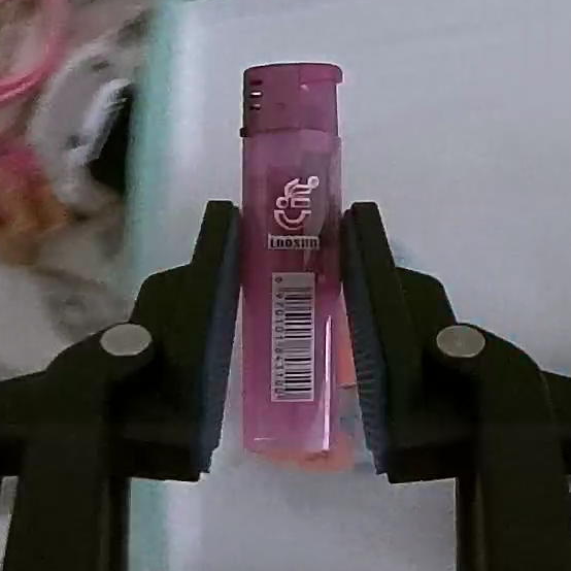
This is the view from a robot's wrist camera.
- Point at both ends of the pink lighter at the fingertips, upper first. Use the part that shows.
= (295, 63) and (291, 459)
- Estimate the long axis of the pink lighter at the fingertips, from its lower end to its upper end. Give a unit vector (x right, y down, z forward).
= x=0.01, y=-0.98, z=-0.21
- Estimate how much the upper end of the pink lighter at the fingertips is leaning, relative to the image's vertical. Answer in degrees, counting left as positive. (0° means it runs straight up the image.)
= -1
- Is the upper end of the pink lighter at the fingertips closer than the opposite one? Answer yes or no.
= yes
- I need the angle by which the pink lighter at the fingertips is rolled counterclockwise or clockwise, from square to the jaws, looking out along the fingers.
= 0°
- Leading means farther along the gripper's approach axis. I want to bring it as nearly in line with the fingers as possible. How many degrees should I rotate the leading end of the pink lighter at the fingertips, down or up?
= turn it down by 67°
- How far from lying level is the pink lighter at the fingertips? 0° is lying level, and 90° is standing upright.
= 18°
